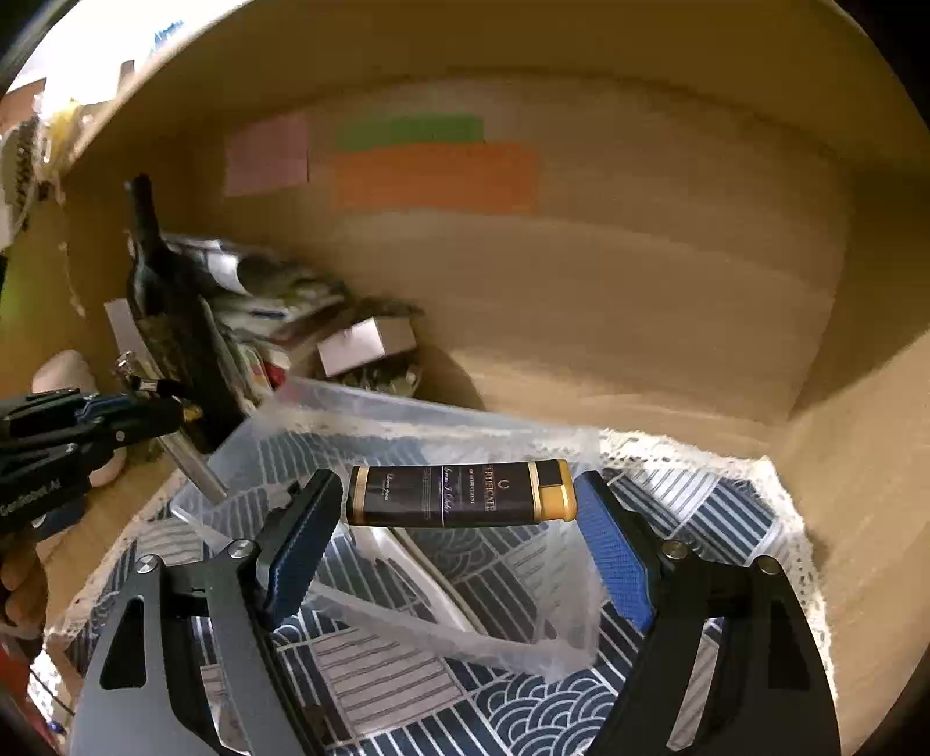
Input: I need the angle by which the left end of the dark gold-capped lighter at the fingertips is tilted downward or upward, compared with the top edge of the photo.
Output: 1 degree down.
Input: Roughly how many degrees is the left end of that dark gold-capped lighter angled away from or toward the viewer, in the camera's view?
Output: 5 degrees away.
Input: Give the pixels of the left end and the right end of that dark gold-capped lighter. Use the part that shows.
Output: (345, 495) and (576, 492)
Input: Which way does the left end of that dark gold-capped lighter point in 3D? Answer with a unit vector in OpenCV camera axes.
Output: (-1.00, 0.04, 0.05)
